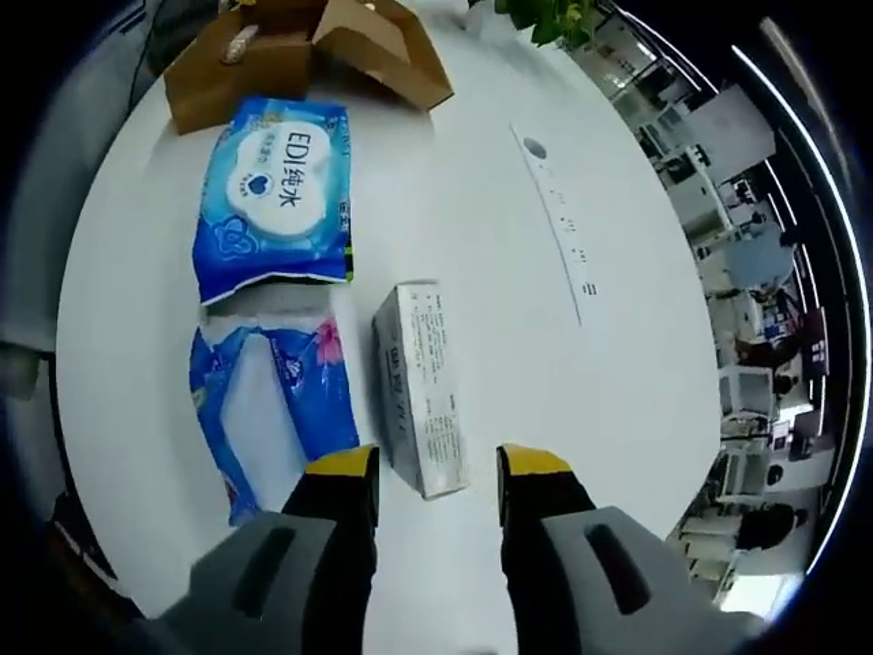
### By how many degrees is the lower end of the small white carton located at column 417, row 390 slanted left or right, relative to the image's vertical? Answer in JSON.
{"direction": "right", "degrees": 8}

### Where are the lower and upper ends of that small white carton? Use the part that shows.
column 433, row 497 and column 404, row 282

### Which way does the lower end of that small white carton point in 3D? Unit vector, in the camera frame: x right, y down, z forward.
(0.13, 0.98, -0.17)

